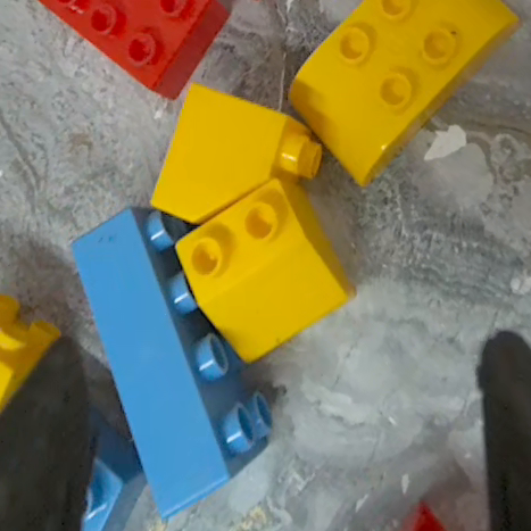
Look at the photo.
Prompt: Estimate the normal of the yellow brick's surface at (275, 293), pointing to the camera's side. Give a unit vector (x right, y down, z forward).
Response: x=0.14, y=0.63, z=-0.77

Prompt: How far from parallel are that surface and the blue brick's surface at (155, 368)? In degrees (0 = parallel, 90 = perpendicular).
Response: 45°

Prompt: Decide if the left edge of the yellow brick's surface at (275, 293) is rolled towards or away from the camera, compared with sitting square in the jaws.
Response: Towards the camera

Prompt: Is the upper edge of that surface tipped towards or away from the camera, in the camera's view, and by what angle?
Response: 41° towards the camera

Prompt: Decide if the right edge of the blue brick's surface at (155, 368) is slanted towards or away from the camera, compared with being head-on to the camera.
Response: Towards the camera

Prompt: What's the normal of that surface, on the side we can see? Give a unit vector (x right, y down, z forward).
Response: x=-0.29, y=0.03, z=-0.96

